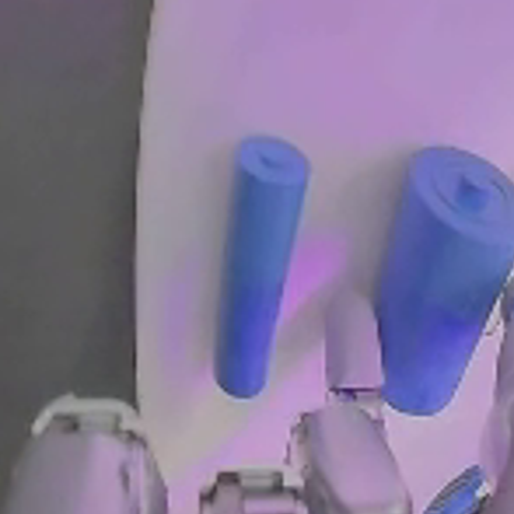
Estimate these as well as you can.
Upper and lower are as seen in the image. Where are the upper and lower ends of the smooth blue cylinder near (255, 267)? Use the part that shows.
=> (279, 139) and (238, 394)
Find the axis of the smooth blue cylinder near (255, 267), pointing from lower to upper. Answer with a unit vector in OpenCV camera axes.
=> (0.16, -0.79, -0.59)
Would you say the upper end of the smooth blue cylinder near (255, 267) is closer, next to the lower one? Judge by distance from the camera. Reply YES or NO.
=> YES
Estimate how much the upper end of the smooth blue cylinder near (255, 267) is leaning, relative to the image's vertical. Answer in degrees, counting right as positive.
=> 9
